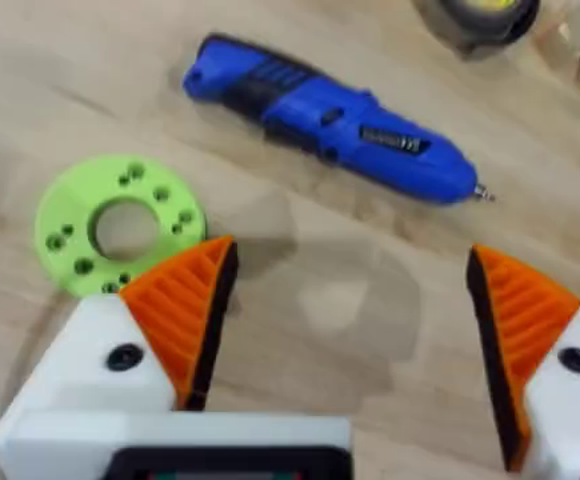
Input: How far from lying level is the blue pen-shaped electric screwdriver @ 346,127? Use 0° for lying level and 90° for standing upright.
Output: 4 degrees
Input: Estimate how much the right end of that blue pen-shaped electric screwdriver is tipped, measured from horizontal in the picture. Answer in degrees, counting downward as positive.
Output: 27
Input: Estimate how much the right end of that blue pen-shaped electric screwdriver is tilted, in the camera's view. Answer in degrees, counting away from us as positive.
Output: 9
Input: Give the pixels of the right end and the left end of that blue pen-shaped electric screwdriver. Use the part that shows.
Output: 490,199 and 195,51
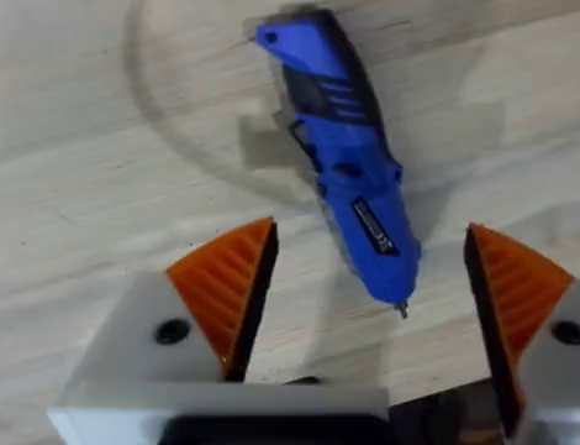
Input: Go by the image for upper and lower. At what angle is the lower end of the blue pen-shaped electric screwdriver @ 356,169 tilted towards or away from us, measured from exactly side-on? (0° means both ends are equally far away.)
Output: away from us by 21 degrees
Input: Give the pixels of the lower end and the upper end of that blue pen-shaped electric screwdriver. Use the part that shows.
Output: 403,317 and 305,9
